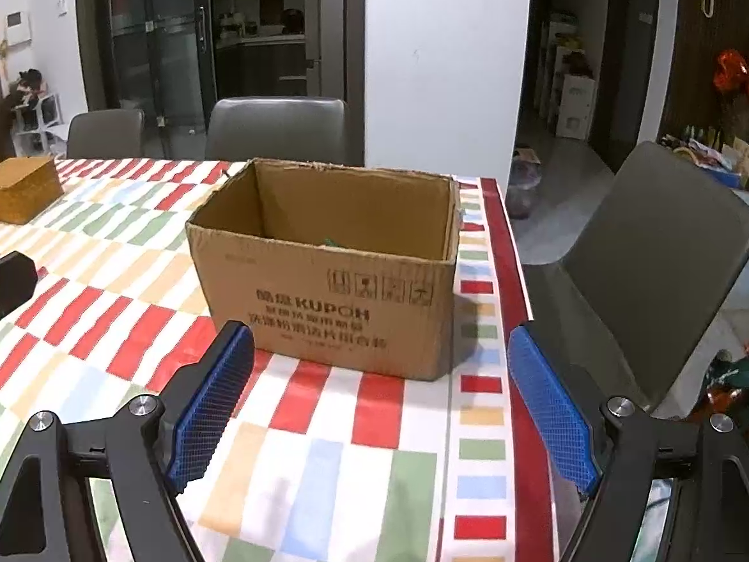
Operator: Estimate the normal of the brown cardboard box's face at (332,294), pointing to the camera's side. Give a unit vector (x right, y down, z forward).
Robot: [-0.21, 0.65, -0.73]
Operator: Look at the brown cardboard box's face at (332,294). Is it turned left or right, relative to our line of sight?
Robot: Left.
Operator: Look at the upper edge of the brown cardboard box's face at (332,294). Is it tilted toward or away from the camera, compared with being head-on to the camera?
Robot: Toward.
